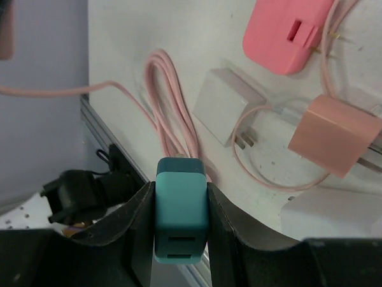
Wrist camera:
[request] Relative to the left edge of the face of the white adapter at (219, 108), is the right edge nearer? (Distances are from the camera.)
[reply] yes
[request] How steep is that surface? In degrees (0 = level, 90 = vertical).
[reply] 1 degree
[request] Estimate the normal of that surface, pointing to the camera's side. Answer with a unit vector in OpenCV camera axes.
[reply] (-0.76, 0.19, -0.62)
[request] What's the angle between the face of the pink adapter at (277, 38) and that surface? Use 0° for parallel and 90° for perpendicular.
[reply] 2 degrees
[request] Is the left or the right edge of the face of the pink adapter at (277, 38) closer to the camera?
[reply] the right edge
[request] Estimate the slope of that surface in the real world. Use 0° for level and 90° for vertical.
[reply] 2 degrees
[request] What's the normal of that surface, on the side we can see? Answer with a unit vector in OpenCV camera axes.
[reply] (-0.75, 0.22, -0.63)
